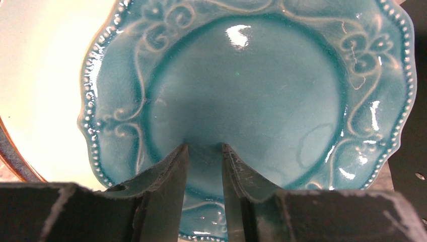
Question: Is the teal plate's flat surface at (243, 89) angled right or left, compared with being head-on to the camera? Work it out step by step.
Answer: Normal (right, down, forward): (0.08, 0.37, -0.93)
Result: Right.

